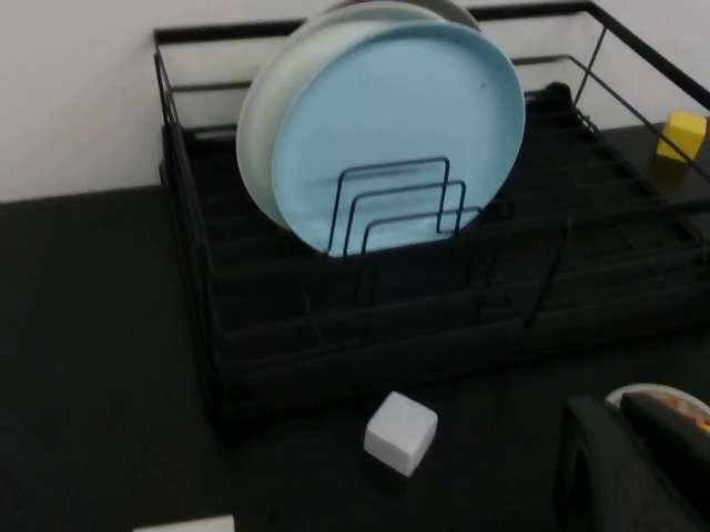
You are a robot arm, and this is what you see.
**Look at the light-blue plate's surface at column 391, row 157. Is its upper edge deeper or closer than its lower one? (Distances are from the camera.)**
closer

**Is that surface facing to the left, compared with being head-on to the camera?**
no

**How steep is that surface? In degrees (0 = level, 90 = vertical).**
78 degrees

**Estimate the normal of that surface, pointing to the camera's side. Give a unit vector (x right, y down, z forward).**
[0.27, 0.50, -0.82]

